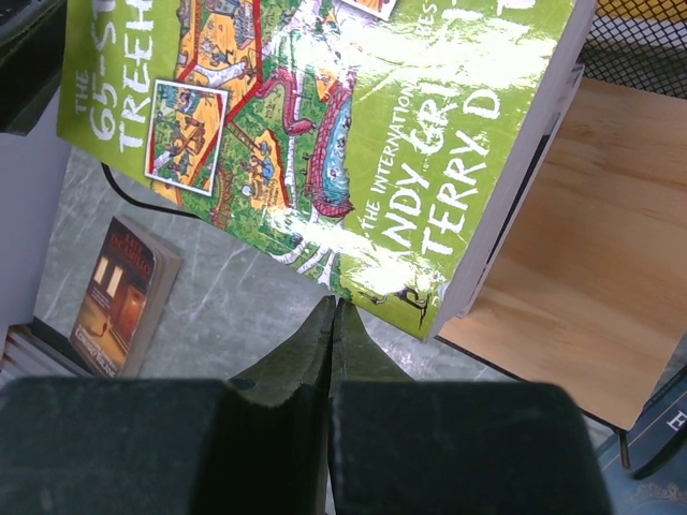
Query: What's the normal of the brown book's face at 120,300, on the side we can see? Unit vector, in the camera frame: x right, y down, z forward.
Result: (-0.51, -0.05, -0.86)
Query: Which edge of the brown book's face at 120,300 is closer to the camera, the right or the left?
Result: The right edge
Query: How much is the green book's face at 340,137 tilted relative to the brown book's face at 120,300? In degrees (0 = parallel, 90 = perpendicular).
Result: 10°
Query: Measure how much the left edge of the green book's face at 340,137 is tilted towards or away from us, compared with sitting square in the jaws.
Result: 27° away from us
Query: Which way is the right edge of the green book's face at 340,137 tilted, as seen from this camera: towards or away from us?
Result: Towards us
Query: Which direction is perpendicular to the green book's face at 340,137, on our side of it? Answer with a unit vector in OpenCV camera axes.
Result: (-0.48, 0.13, -0.87)
